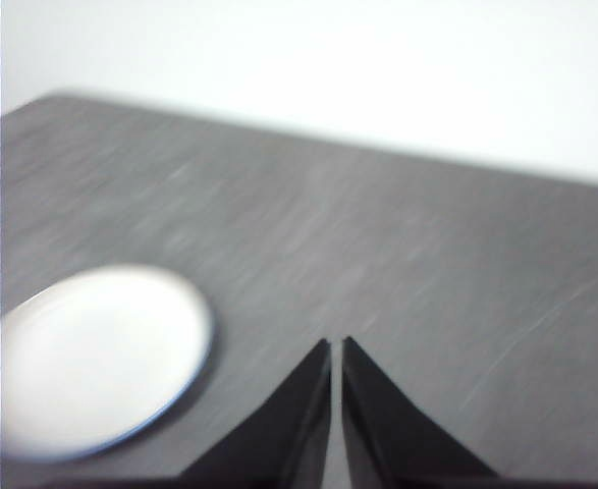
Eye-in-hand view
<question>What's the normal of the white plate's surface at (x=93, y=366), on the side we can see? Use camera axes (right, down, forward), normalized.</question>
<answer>x=-0.02, y=-0.75, z=-0.66</answer>
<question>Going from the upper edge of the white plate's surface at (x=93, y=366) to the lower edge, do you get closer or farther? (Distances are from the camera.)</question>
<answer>closer</answer>
